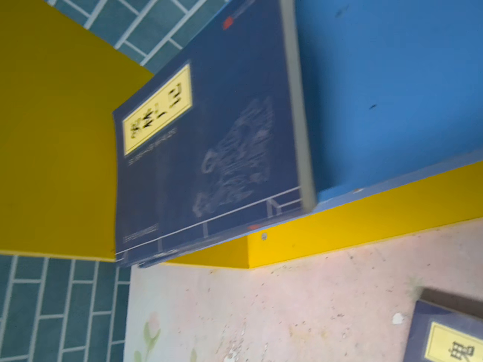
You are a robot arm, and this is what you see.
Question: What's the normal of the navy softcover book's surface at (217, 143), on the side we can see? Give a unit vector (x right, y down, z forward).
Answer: x=-0.70, y=-0.23, z=-0.68

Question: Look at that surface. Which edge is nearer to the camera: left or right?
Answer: The right edge.

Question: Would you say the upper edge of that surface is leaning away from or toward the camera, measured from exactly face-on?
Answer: Away from the camera.

